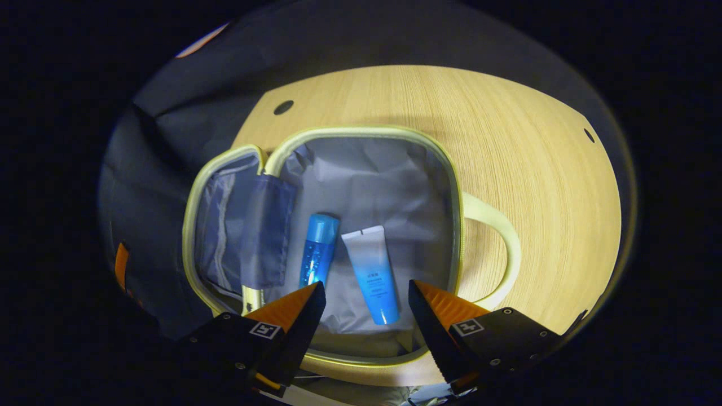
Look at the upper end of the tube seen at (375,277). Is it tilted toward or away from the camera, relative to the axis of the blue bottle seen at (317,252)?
away
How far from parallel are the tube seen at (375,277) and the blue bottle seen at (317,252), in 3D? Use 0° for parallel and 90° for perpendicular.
27 deg
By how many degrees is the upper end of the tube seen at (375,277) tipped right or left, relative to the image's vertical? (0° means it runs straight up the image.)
left by 16 deg
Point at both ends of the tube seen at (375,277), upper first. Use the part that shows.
(361,229) and (388,324)
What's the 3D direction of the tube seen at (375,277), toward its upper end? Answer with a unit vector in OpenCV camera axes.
x=-0.23, y=-0.92, z=0.33
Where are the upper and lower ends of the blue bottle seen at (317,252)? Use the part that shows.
(325,215) and (311,289)
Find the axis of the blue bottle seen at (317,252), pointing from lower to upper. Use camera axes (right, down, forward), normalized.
x=0.19, y=-0.98, z=0.11
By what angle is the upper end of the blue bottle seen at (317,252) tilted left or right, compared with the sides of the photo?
right by 10 deg
